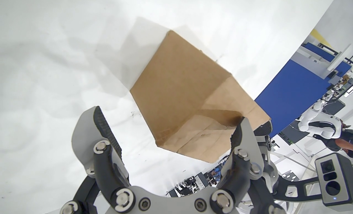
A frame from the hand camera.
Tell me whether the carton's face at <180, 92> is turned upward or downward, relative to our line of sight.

Up.

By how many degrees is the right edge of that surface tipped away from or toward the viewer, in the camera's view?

34° toward.

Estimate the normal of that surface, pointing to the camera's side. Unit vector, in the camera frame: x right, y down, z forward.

(-0.56, -0.19, -0.81)

